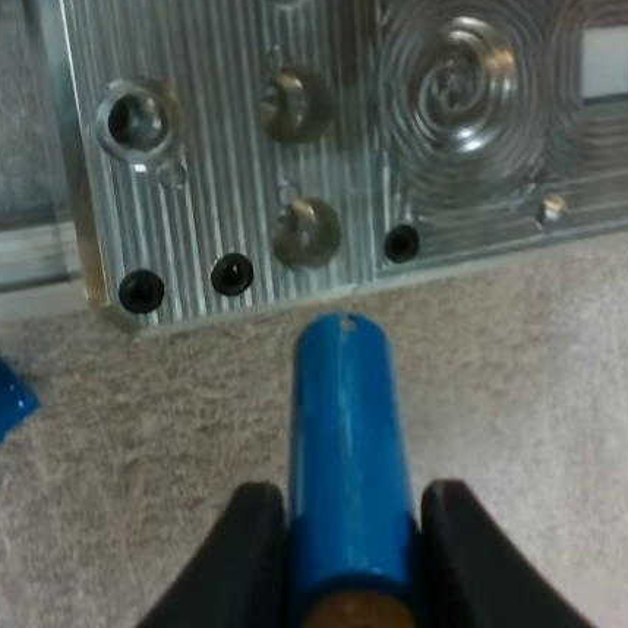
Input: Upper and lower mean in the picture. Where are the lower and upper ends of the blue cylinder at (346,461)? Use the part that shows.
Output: (358,619) and (335,315)
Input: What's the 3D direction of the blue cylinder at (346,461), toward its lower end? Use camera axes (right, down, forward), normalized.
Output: (0.01, 0.46, -0.89)
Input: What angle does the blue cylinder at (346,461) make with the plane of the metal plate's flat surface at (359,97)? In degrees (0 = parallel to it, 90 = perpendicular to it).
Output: 64°
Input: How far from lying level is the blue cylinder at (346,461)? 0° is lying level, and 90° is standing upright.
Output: 64°
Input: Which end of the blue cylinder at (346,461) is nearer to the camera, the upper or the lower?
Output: lower
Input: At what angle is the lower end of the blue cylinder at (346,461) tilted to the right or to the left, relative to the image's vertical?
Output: 4° right
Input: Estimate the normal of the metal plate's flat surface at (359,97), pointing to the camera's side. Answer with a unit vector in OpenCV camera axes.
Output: (0.41, 0.26, -0.88)
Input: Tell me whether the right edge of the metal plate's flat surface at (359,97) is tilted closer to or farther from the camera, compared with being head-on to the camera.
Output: farther
